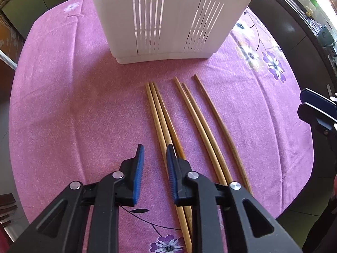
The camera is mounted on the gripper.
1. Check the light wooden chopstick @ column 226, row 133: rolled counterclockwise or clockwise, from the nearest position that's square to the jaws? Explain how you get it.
Ends: upper column 194, row 75; lower column 250, row 195
Axis, lower to upper (right, down, forward): x=-0.45, y=-0.89, z=0.07
Fingers: x=-0.11, y=-0.34, z=0.93
Result: counterclockwise
